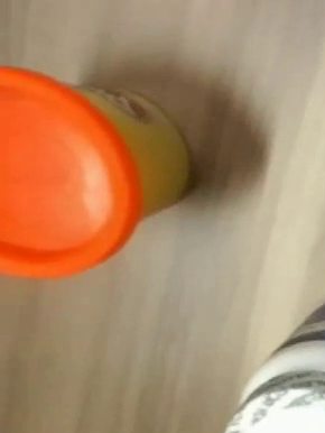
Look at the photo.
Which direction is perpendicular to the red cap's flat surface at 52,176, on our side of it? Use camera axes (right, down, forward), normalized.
[-0.46, 0.25, -0.85]
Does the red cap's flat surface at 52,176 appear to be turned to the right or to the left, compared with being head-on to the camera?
to the left
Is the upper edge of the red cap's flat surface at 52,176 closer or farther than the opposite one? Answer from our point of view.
closer
